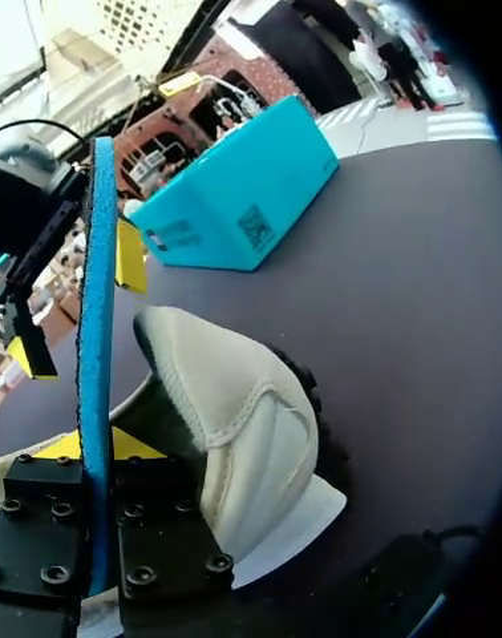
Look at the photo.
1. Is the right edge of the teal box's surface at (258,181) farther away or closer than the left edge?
Farther away
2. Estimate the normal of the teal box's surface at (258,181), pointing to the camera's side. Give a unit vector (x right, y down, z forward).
x=0.59, y=0.21, z=-0.78
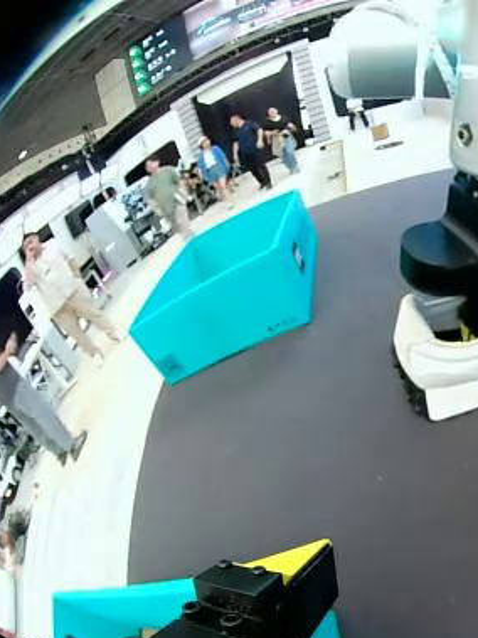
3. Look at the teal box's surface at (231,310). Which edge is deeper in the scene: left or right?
The left edge
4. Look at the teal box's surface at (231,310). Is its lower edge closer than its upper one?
No
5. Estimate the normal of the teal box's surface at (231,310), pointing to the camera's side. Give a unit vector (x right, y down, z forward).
x=-0.14, y=0.58, z=-0.80
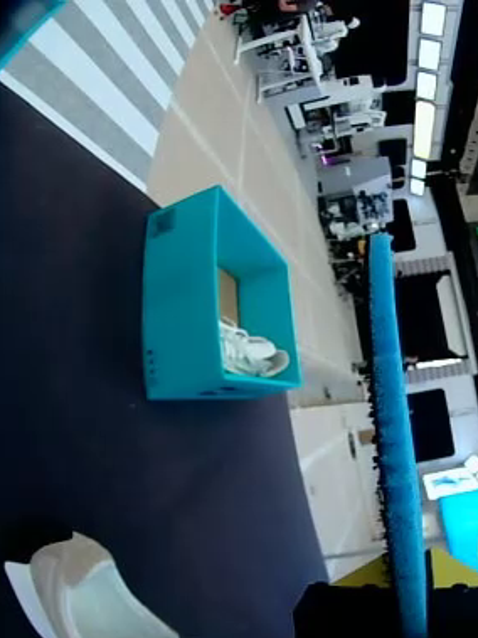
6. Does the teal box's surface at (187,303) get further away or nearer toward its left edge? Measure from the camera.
Further away
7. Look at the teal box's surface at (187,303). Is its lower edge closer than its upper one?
Yes
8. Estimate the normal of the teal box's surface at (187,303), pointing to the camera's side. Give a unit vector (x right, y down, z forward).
x=-0.47, y=-0.20, z=-0.86
